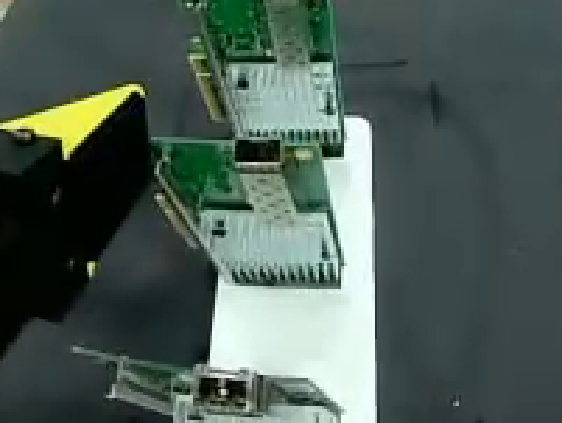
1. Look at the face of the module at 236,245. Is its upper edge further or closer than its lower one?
Closer.
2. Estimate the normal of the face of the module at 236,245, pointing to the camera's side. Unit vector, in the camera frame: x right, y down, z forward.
[-0.04, 0.86, -0.51]
